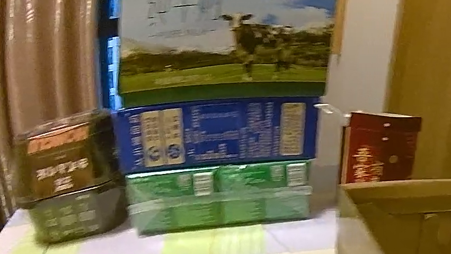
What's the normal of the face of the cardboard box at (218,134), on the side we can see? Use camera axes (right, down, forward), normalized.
x=-0.04, y=0.29, z=-0.96
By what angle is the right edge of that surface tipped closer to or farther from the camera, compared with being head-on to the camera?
closer by 4°
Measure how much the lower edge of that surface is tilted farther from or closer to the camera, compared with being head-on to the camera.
farther by 18°
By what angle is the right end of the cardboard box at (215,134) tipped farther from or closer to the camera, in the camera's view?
closer by 5°
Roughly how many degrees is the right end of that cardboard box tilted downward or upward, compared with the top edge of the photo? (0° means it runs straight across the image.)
up by 5°
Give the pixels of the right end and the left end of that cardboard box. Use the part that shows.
(317,128) and (114,147)
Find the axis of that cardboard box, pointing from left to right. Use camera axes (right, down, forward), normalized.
x=1.00, y=-0.05, z=-0.06
